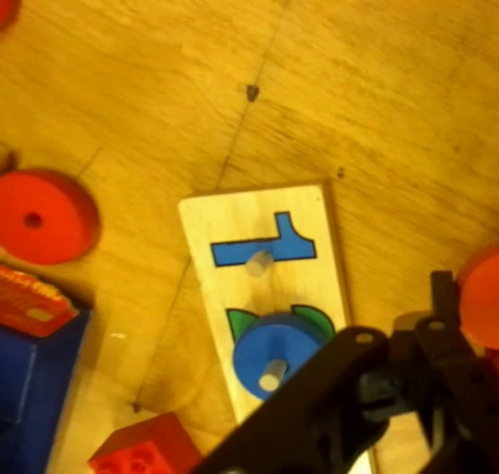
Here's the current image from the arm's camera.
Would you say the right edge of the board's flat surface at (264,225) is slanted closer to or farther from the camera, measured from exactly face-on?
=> Closer
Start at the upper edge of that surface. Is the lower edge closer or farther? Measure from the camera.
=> Farther
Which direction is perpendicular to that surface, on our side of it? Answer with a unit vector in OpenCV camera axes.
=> [-0.32, 0.31, -0.90]
